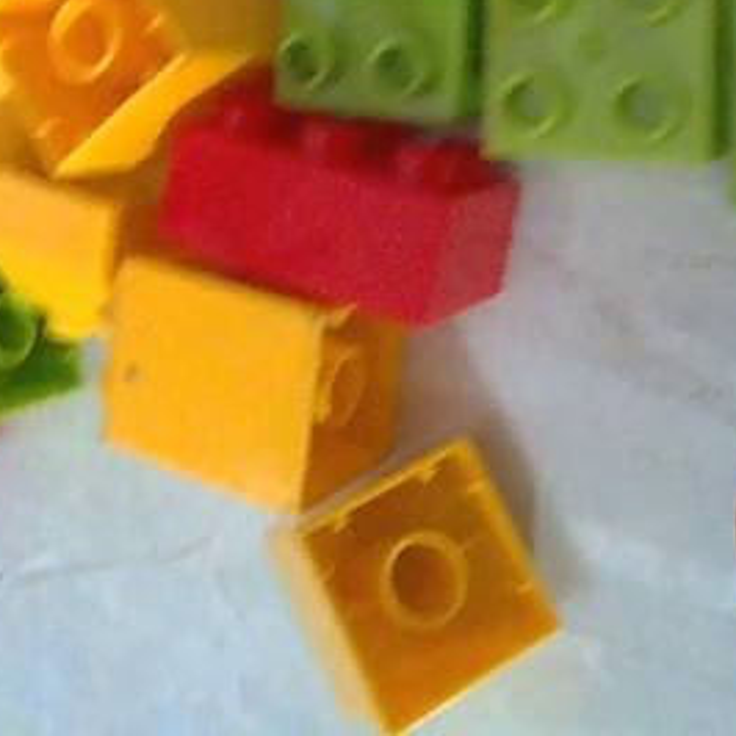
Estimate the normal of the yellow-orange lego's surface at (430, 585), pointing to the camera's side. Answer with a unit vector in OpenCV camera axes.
(0.18, -0.22, -0.96)
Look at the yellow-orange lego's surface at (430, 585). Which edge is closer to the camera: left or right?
left
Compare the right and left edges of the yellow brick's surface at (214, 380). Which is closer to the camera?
right
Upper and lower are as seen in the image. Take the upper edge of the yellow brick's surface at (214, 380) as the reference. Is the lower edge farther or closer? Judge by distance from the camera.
farther
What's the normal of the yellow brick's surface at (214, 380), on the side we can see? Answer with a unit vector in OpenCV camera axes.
(-0.46, 0.22, -0.86)
